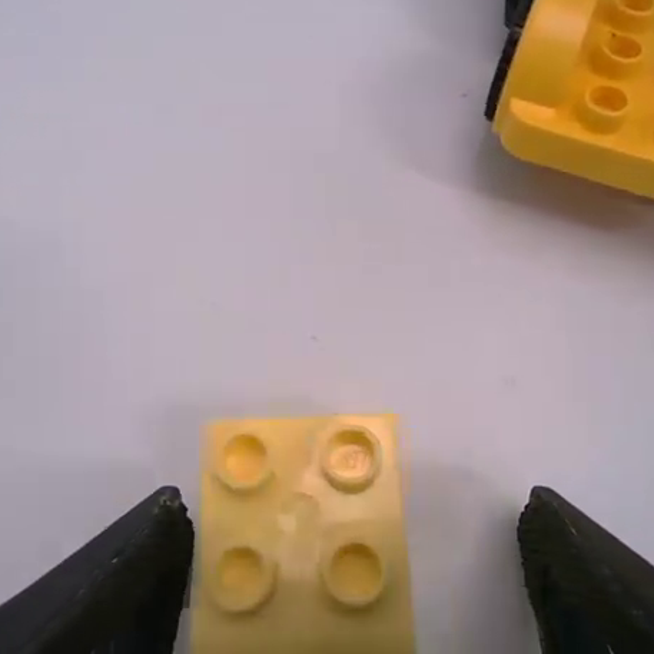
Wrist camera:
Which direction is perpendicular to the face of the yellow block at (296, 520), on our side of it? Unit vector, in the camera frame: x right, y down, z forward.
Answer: (0.10, -0.52, -0.85)
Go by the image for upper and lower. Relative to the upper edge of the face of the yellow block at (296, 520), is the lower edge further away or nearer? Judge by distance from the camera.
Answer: Nearer
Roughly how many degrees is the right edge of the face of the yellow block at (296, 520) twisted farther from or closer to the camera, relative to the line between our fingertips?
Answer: Farther by 8 degrees
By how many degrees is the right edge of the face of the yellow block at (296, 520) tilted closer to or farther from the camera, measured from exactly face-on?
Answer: Farther by 3 degrees
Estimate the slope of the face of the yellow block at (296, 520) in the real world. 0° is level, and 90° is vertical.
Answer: 10 degrees
